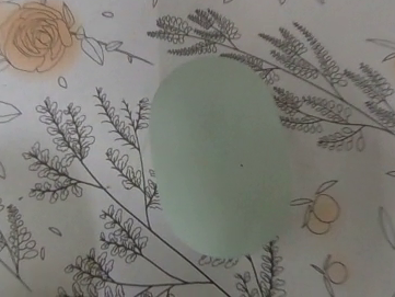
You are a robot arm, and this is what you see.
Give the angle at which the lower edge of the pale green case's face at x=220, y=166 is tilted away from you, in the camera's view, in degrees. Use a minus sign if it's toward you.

6

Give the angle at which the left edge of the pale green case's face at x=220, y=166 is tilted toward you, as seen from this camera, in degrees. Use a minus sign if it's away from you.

3

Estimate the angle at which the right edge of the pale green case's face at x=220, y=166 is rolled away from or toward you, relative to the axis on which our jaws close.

0 degrees

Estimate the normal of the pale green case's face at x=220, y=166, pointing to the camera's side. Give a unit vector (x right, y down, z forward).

[0.01, 0.07, -1.00]

